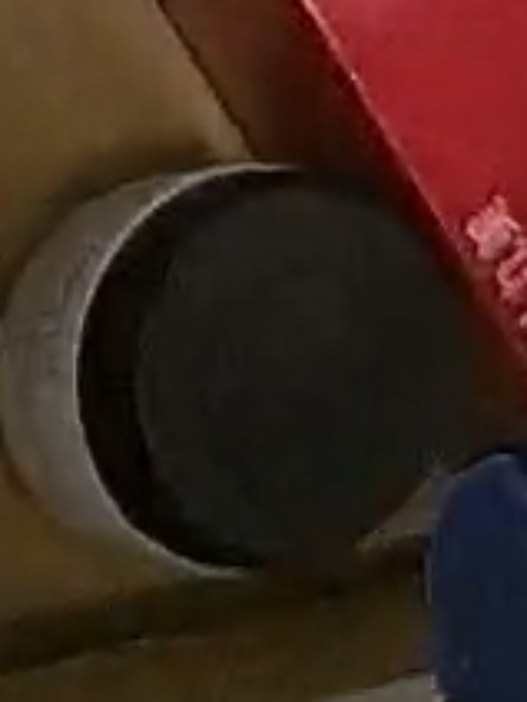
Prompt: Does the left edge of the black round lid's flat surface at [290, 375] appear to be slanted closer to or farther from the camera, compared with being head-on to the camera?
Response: closer

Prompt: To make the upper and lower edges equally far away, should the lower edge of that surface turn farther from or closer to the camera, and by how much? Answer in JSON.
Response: {"turn": "closer", "degrees": 4}

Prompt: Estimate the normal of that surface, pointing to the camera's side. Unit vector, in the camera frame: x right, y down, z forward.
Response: [0.46, 0.05, -0.89]

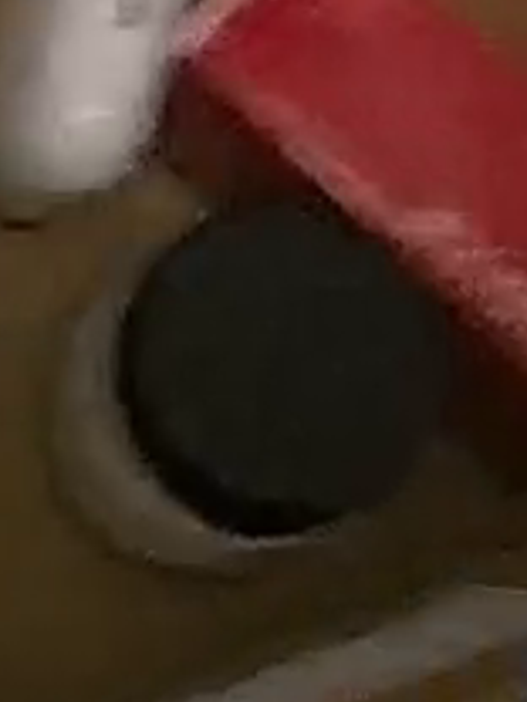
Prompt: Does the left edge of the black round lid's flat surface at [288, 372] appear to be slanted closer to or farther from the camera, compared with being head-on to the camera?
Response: closer

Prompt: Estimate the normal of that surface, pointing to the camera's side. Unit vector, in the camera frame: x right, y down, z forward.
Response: [0.34, -0.24, -0.91]

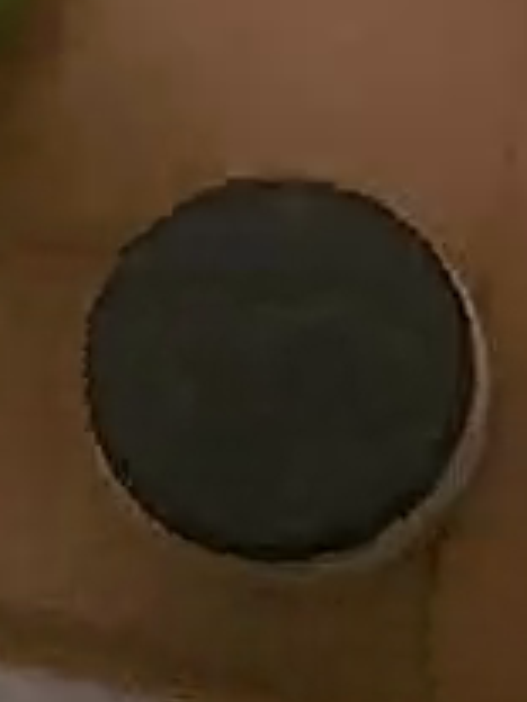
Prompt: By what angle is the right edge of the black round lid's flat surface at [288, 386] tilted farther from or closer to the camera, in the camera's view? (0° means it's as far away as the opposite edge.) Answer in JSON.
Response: {"direction": "closer", "degrees": 5}

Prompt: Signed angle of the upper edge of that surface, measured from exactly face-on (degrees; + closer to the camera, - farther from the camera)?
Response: -4

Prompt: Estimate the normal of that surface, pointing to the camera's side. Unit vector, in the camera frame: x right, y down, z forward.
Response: [-0.09, -0.08, -0.99]

